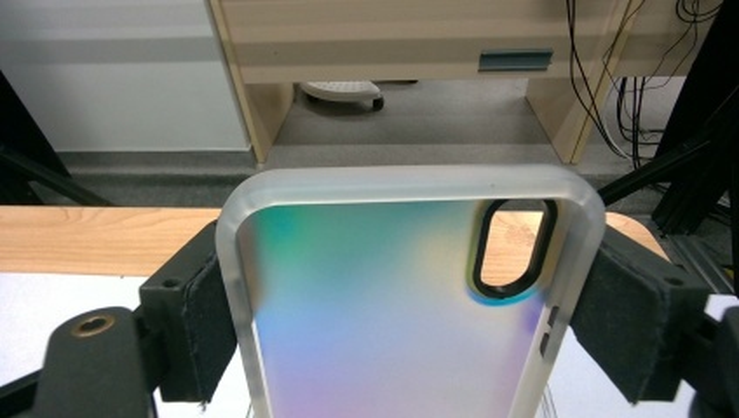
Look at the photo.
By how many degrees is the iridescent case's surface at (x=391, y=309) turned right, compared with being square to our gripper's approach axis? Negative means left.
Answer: 4
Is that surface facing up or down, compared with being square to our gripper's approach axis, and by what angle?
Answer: down by 10°
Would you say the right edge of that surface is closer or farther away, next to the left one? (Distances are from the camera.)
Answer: farther away
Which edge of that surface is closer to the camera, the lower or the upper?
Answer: upper
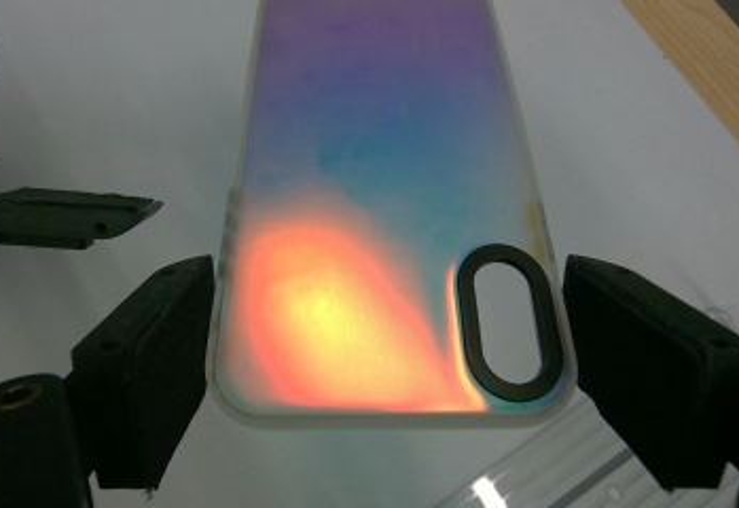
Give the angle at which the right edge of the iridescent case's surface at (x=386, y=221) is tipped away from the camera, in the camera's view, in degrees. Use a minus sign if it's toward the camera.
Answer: 4
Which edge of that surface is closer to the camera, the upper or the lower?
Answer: lower
